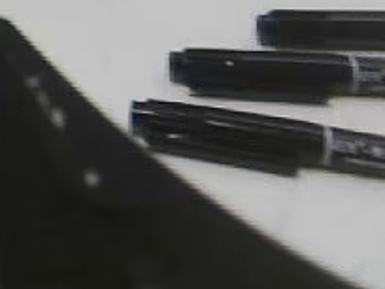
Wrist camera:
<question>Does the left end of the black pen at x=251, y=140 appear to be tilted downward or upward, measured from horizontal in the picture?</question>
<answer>Upward.</answer>
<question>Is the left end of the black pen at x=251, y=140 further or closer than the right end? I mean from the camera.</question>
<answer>Closer.</answer>
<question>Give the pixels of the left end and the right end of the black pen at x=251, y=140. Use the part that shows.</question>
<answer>x=130, y=122 and x=384, y=159</answer>
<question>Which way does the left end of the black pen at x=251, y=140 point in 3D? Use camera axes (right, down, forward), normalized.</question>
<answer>[-0.98, -0.09, -0.15]</answer>
